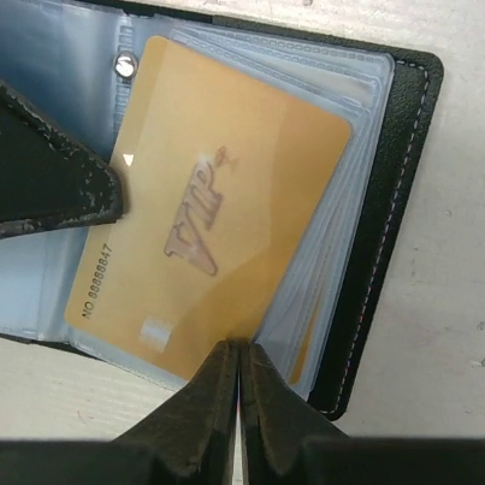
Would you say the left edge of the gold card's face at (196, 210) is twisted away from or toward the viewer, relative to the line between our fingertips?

Away from the viewer.

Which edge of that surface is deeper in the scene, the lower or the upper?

The lower edge.

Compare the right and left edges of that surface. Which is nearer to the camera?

The right edge.

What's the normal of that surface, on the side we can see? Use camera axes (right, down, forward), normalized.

x=-0.17, y=0.21, z=-0.96

